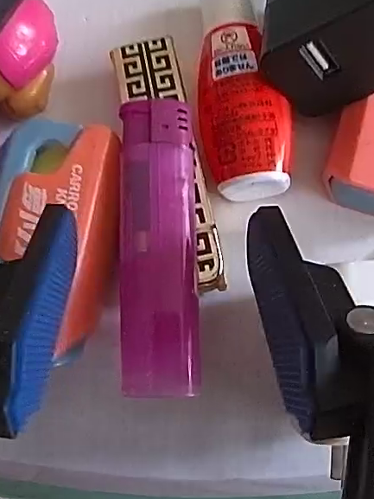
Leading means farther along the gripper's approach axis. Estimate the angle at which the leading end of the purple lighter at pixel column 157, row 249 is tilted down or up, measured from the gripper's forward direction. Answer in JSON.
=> {"direction": "up", "degrees": 48}
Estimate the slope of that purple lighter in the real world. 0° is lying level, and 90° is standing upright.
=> 4°.
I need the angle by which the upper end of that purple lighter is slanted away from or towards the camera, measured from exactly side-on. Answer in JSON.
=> {"direction": "away", "degrees": 9}
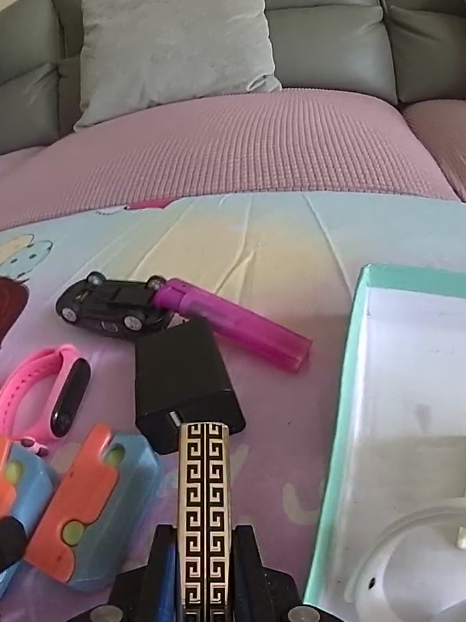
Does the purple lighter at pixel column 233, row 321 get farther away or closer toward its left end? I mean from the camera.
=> Farther away.
